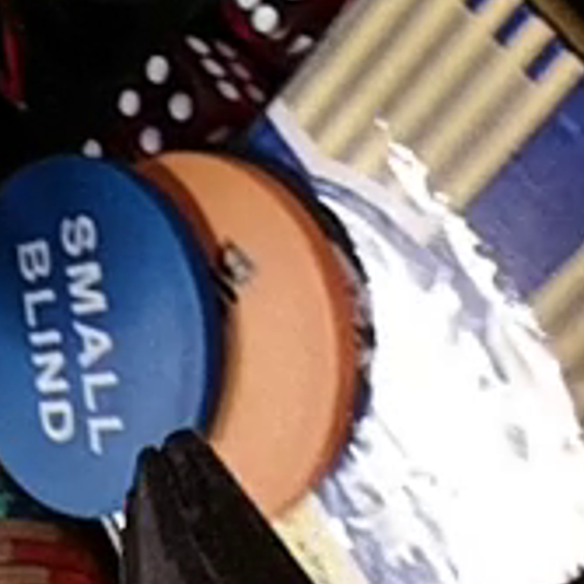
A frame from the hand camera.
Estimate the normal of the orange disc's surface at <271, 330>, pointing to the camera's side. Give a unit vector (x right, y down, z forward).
x=-0.57, y=0.11, z=-0.81
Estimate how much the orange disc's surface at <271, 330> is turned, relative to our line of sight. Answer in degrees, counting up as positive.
-10
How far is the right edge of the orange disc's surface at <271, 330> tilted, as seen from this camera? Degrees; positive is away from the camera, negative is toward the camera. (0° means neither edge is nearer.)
-36
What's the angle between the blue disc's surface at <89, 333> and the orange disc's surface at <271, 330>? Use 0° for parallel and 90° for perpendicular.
3 degrees
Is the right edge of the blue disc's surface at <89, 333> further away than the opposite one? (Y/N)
N
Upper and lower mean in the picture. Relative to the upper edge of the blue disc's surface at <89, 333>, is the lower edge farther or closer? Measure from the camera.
Farther
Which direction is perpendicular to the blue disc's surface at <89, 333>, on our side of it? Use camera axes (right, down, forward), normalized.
x=-0.61, y=0.10, z=-0.79
